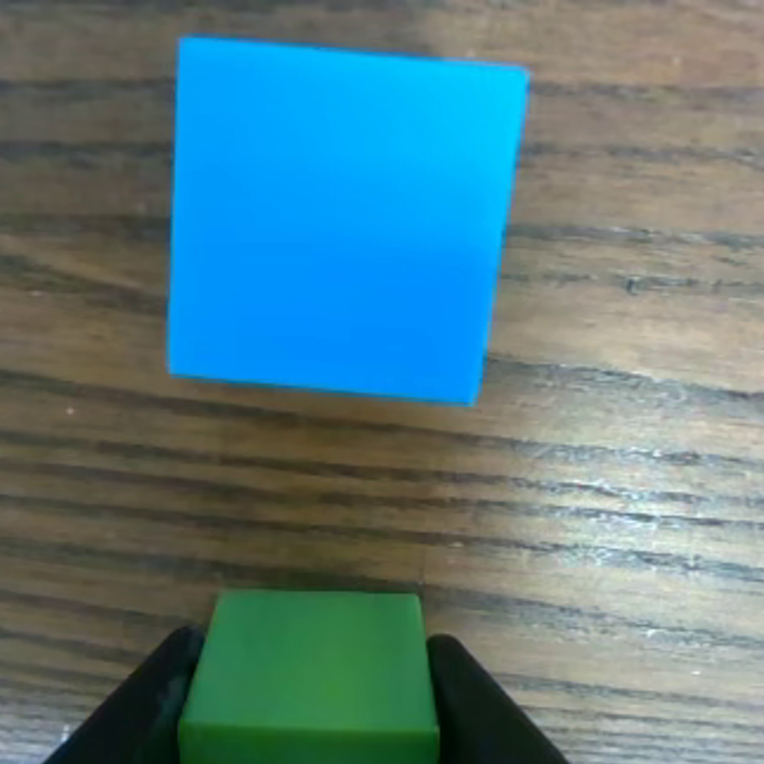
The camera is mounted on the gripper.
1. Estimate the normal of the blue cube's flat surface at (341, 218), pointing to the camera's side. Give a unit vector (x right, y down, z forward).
x=0.00, y=0.22, z=-0.98
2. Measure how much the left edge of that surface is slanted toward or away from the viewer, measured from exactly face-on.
Away by 3°
